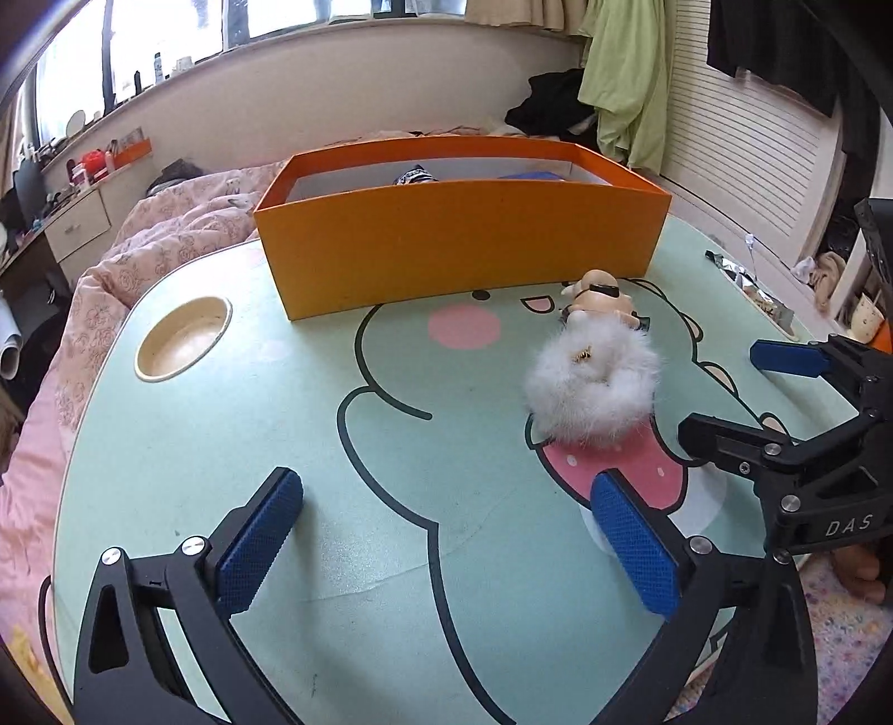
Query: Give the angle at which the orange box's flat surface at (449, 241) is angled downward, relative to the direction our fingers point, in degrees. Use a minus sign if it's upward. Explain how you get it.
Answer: Normal (right, down, forward): [0.24, 0.75, -0.61]
Fingers: [-0.02, -0.23, 0.97]
Result: 37
